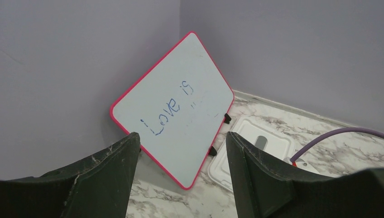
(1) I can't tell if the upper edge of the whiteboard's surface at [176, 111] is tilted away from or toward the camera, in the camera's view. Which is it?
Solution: Away.
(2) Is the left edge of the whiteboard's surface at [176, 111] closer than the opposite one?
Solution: Yes.
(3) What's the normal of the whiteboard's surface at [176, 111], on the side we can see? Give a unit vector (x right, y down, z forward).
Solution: x=0.71, y=-0.18, z=-0.69
